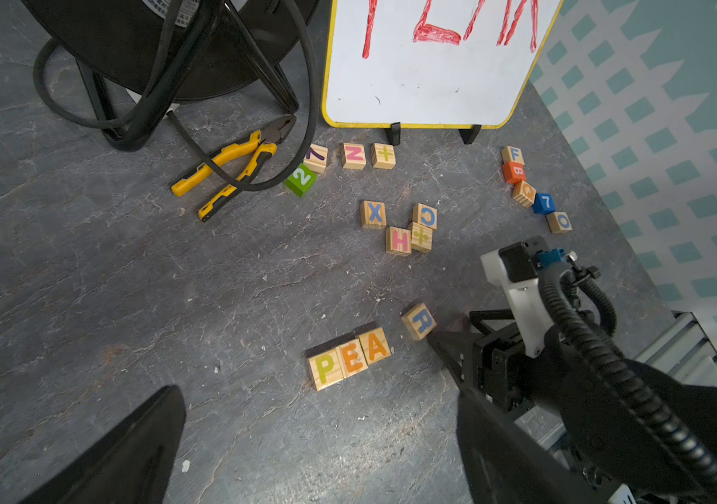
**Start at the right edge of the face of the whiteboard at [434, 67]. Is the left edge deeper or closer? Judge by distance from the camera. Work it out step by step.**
Normal (right, down, forward): x=0.46, y=0.59, z=-0.66
Result: closer

